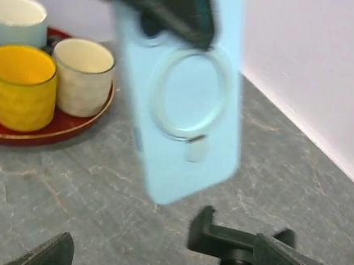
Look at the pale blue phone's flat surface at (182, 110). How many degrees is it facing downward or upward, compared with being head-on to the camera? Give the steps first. Normal (right, down, forward): x=0.46, y=0.33, z=-0.82
Result: 18° down
